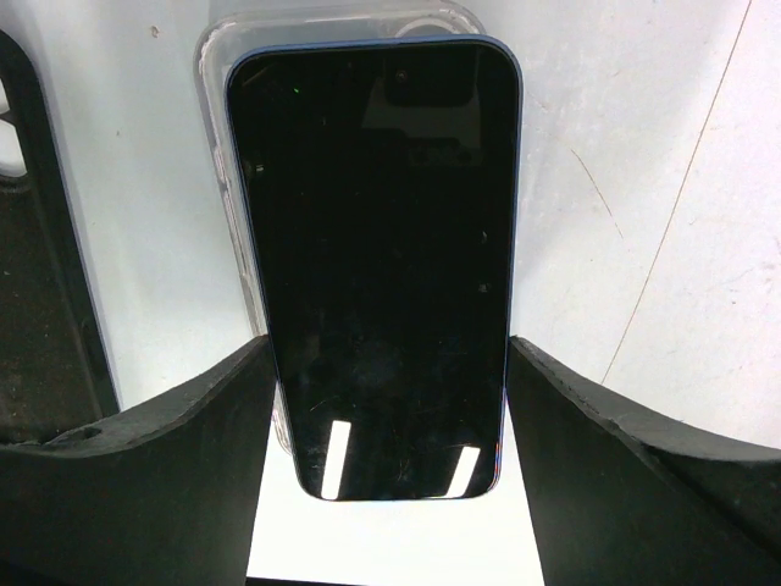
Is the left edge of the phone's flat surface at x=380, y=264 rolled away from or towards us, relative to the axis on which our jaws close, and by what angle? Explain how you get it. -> Normal (right, down, forward): x=-0.02, y=0.39, z=-0.92
Line between the fingertips: x=1.00, y=-0.01, z=-0.01
Result: away by 1°
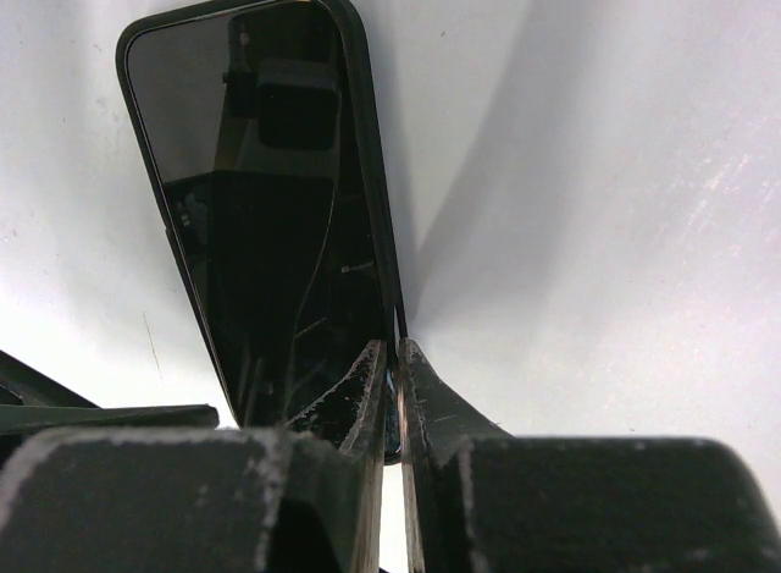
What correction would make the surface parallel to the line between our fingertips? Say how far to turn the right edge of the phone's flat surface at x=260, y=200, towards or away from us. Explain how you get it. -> Normal (right, down, forward): x=-0.26, y=0.41, z=-0.87
Line between the fingertips: x=1.00, y=-0.01, z=0.00
Result: turn it away from us by 15°
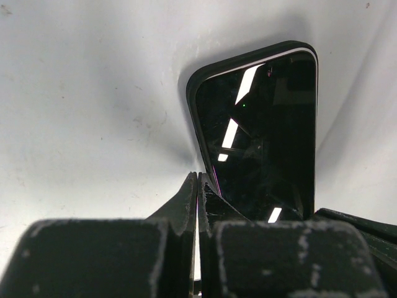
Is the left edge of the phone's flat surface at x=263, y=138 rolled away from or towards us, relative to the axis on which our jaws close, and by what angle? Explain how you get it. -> Normal (right, down, forward): x=0.27, y=0.44, z=-0.85
Line between the fingertips: x=1.00, y=-0.01, z=0.00
Result: towards by 16°
